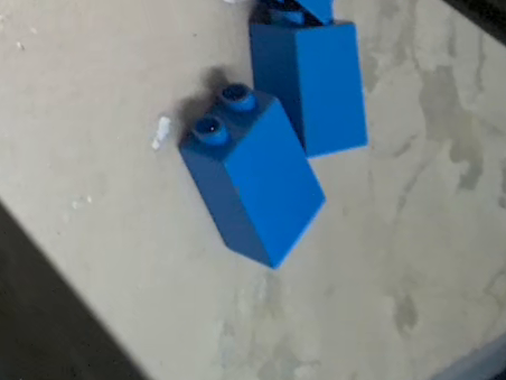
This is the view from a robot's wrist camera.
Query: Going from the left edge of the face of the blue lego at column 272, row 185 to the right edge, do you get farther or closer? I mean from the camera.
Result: Farther.
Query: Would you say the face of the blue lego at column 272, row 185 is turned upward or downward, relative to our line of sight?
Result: Downward.
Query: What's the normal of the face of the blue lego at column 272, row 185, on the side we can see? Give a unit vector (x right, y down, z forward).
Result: [0.79, 0.22, -0.58]
